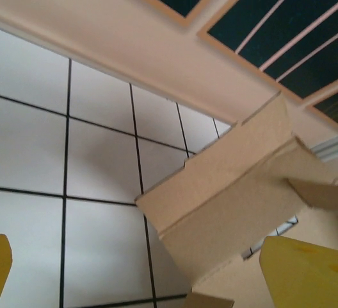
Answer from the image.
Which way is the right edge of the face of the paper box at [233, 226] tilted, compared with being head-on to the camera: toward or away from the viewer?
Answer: away from the viewer
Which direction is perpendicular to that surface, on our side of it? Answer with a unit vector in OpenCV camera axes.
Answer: (0.14, -0.03, -0.99)
